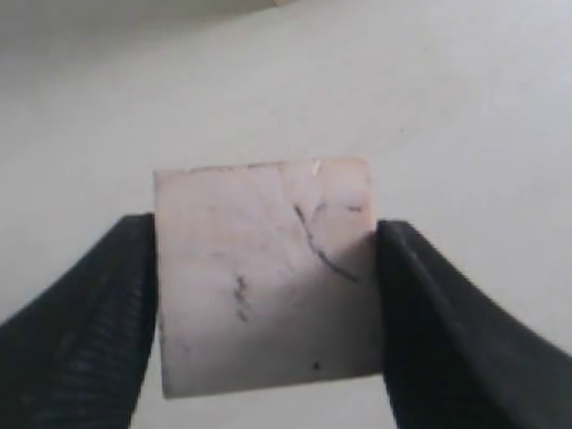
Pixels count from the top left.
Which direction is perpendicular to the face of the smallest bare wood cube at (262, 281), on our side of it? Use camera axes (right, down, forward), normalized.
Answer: [0.17, 0.07, -0.98]
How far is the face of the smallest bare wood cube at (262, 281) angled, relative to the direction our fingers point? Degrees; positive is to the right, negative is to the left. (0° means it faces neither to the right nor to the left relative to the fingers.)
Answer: 9
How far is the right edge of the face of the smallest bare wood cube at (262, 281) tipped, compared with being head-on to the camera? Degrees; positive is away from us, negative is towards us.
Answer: 8
